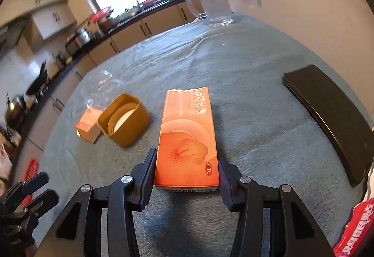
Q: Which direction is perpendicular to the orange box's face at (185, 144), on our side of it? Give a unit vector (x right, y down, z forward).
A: (-0.10, -0.54, -0.84)
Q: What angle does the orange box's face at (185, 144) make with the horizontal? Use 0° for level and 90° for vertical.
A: 12 degrees
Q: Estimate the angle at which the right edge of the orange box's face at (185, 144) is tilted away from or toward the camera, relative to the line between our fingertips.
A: 7 degrees toward the camera
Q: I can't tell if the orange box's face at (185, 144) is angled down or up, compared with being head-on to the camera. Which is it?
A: up
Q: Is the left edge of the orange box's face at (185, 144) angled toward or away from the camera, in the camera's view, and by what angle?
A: 7 degrees away from the camera
